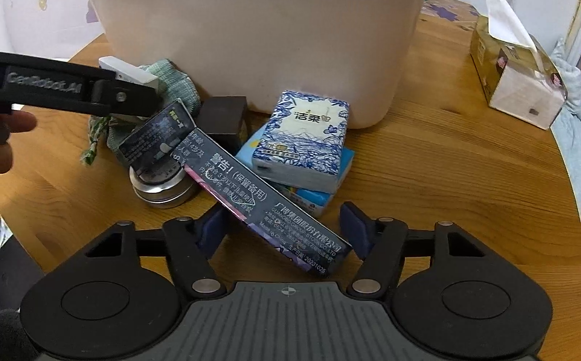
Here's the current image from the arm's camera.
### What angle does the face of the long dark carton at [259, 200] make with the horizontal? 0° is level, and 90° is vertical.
12°

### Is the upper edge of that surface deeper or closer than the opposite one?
deeper

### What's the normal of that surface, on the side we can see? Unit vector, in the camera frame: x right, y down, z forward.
[0.18, -0.49, -0.85]

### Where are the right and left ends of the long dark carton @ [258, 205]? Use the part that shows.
[338, 265] and [182, 140]

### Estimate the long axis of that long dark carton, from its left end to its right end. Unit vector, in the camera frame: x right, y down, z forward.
[0.79, 0.59, -0.18]

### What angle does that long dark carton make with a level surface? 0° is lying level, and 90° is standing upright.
11°

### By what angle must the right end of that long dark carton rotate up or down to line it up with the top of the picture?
turn it up by 39°

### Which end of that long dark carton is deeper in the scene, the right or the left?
left

